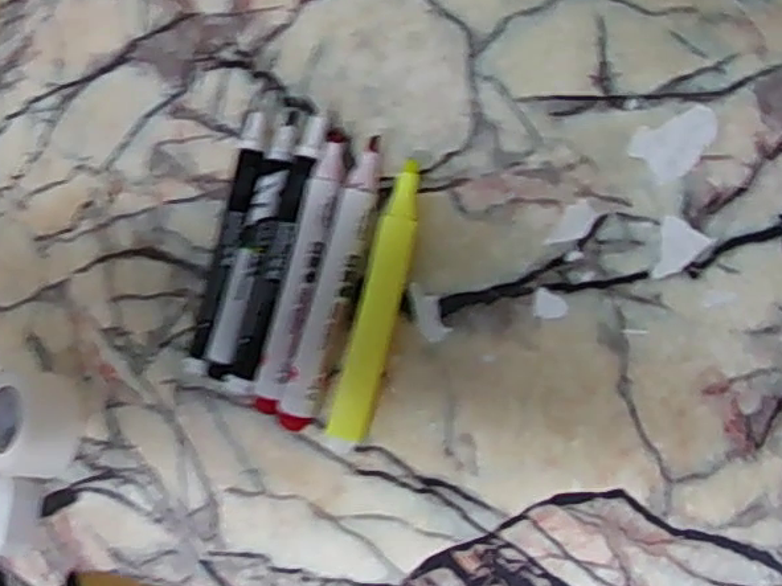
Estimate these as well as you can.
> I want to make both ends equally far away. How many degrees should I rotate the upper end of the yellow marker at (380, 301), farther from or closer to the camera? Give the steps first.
Ends: upper (410, 160); lower (342, 440)
Axis, lower to upper (right, down, forward): x=0.22, y=-0.98, z=0.00
Result: turn it farther from the camera by 1 degree
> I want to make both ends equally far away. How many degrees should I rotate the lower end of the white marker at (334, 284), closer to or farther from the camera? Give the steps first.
Ends: lower (287, 428); upper (374, 137)
Axis, upper to lower (right, down, forward): x=-0.27, y=0.96, z=-0.01
Result: 0 degrees
